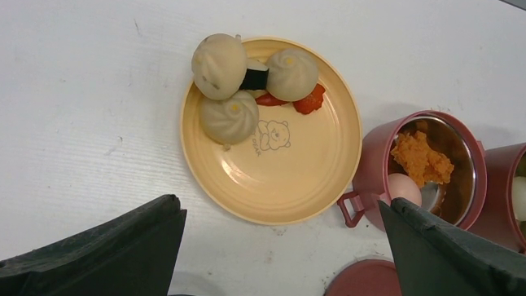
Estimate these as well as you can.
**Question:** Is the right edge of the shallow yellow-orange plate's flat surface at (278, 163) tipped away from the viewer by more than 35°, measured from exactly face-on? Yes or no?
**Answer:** No

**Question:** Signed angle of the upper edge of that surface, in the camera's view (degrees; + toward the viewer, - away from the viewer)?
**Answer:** -8

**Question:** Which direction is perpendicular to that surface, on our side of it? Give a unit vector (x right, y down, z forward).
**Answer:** (0.26, -0.17, -0.95)

